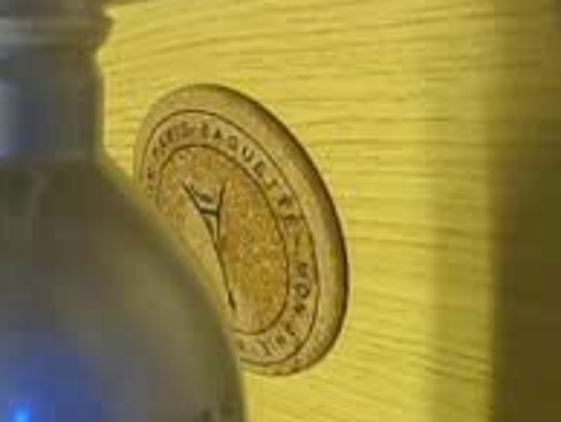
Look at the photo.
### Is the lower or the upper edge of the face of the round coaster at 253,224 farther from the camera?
The lower edge.

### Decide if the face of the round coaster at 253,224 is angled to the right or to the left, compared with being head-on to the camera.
Left.

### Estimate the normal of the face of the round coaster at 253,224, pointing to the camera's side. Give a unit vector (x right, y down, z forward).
x=-0.71, y=0.29, z=-0.64

